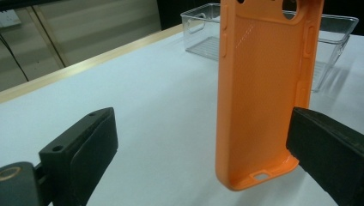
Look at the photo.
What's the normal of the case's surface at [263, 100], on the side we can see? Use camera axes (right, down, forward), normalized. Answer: [0.38, 0.17, -0.91]
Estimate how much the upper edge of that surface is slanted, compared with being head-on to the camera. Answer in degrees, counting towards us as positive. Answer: 13
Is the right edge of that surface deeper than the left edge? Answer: yes
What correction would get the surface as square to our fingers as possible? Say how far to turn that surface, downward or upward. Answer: turn it down by 7°
